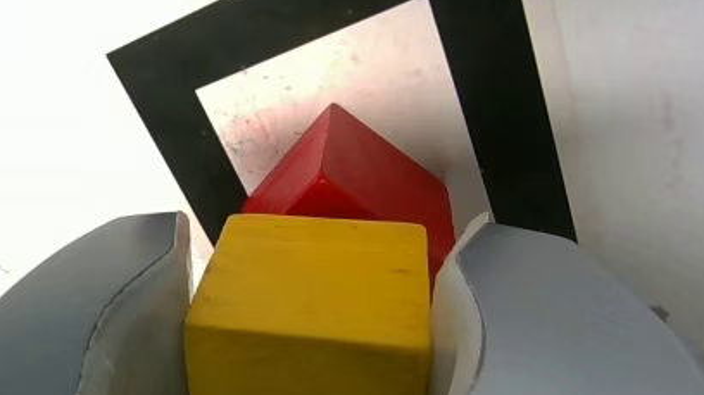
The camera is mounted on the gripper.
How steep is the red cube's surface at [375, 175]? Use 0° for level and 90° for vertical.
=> 89°
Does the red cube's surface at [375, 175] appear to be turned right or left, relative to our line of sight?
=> right
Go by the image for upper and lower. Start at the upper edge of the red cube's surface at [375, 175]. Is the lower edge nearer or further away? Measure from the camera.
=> nearer
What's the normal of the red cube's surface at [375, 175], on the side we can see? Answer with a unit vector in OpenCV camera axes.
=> [0.63, -0.65, -0.43]
